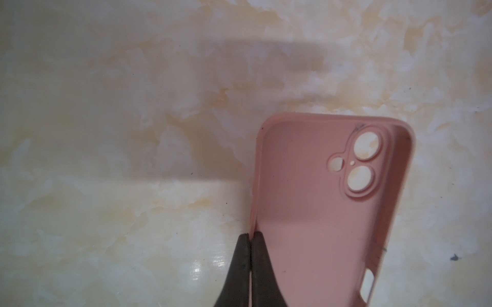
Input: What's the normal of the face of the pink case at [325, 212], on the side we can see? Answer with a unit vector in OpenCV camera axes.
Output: (0.06, 0.25, -0.97)
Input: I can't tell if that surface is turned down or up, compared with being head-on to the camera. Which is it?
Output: Down.
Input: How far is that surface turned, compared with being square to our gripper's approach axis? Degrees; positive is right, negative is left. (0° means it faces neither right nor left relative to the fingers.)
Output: 4
